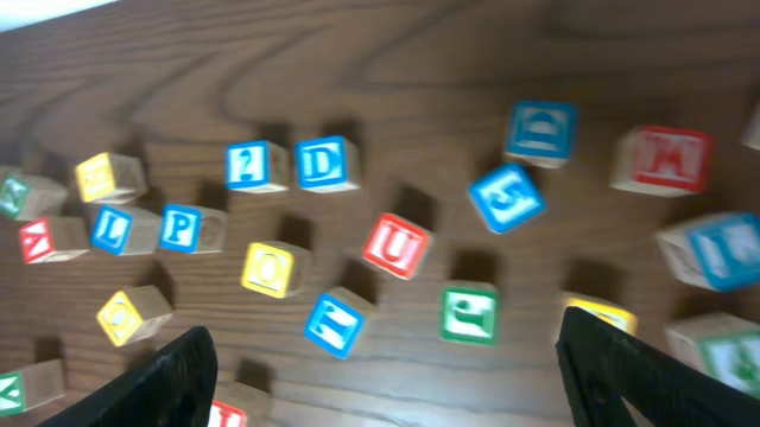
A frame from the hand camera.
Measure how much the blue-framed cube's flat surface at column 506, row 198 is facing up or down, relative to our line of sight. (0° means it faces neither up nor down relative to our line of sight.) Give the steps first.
Normal (right, down, forward): x=-0.25, y=-0.04, z=-0.97
Result: 4° up

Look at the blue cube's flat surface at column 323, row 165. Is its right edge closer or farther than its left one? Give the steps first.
Normal (right, down, forward): x=-0.23, y=-0.05, z=-0.97
Result: closer

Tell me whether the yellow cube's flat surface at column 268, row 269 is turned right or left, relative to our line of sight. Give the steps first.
Normal (right, down, forward): x=-0.22, y=-0.04, z=-0.97
Result: left

